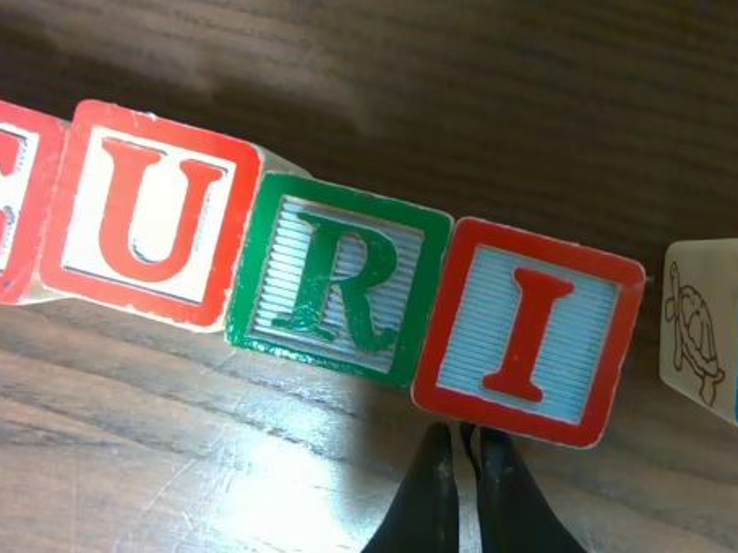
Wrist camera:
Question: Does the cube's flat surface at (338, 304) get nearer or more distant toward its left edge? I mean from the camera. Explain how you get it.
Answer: Normal (right, down, forward): (-0.17, 0.04, -0.99)
Result: more distant

